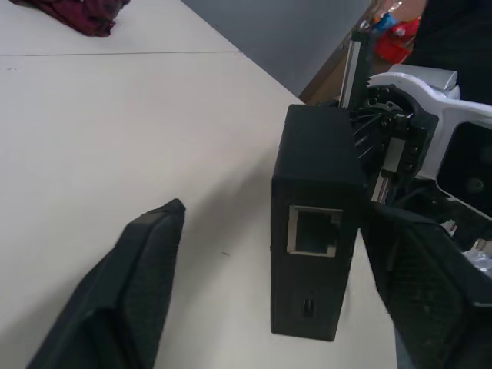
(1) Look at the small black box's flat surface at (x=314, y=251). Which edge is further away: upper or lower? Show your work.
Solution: Normal (right, down, forward): x=-0.15, y=0.45, z=-0.88
Result: lower
